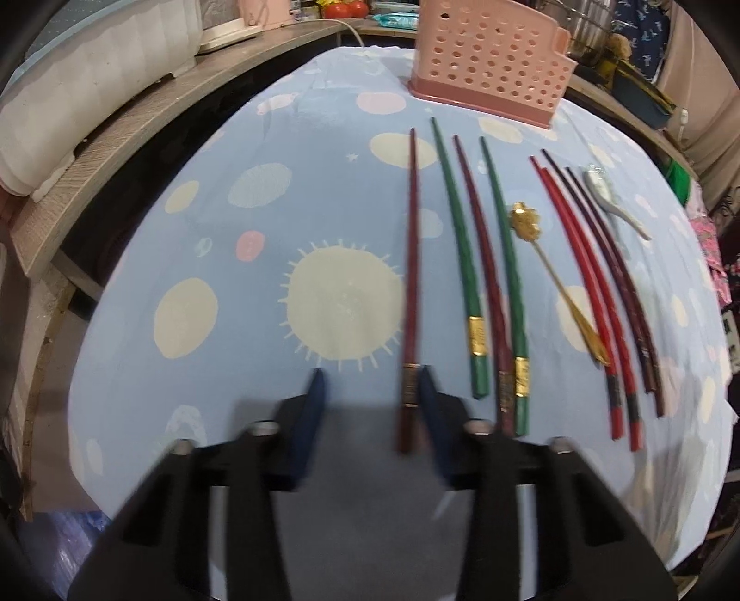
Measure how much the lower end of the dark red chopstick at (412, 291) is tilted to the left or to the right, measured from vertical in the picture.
to the left by 2°
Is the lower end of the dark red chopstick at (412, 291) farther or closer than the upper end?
closer
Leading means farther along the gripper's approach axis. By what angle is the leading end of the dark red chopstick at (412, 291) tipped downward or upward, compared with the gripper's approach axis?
upward by 49°
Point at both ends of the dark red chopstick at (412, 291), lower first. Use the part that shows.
(402, 454) and (412, 129)
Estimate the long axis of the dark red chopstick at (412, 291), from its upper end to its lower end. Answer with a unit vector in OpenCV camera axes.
(-0.09, 0.90, -0.43)
